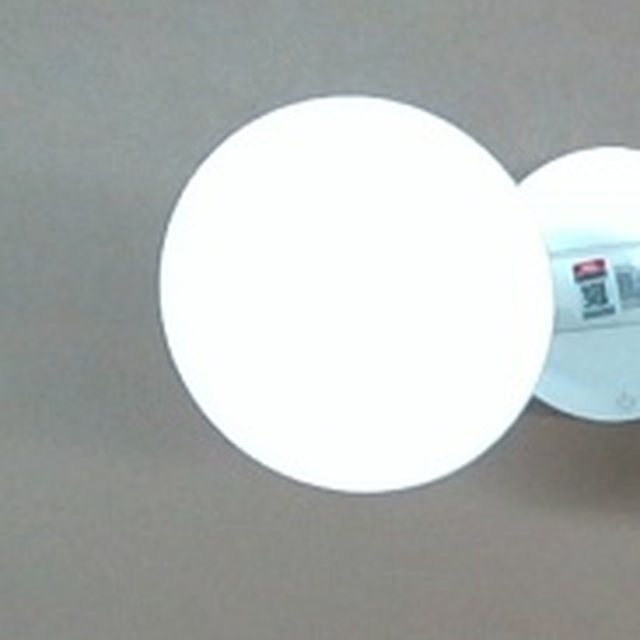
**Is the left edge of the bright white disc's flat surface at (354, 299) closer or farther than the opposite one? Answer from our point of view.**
Farther

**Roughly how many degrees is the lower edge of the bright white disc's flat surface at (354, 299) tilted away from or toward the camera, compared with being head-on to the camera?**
0 deg

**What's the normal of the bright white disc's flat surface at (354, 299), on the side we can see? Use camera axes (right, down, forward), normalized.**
(-0.19, 0.01, -0.98)

